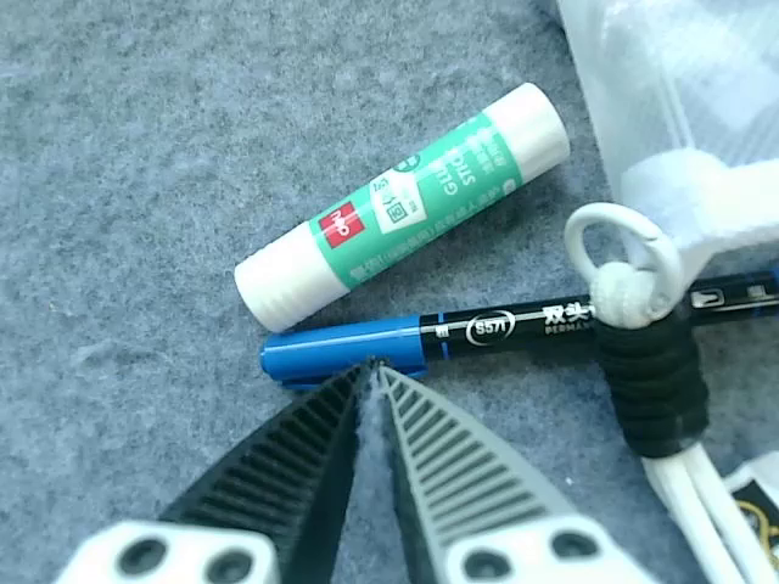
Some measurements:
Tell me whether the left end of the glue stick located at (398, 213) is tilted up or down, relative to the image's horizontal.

down

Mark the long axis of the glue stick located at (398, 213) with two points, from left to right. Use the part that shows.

(250, 309) and (555, 111)

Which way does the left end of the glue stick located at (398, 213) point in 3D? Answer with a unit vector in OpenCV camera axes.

(-0.84, 0.53, 0.12)

